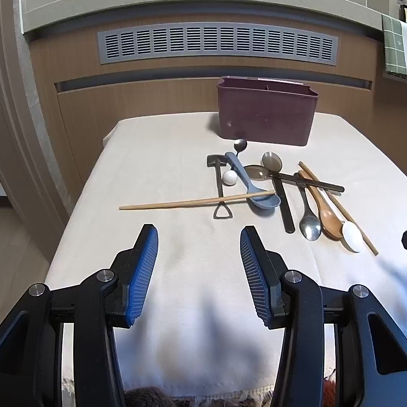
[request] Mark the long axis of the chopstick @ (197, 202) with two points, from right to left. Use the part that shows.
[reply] (275, 192) and (118, 209)
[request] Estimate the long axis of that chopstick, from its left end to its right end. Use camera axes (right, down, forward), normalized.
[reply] x=0.99, y=-0.11, z=0.00
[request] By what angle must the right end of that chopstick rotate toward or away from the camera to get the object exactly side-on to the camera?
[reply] Turn it 1° away from the camera.
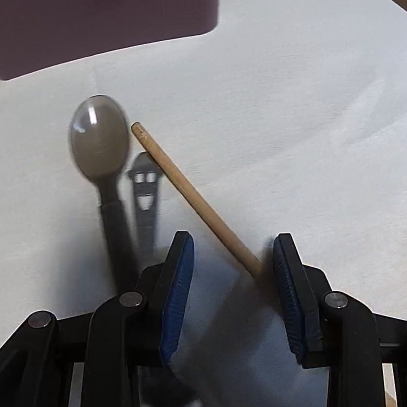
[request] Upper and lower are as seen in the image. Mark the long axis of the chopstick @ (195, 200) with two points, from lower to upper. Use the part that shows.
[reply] (261, 275) and (132, 123)
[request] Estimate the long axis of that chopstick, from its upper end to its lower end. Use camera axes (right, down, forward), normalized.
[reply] x=0.62, y=0.72, z=-0.32
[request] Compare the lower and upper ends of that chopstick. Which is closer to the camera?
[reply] The lower end.
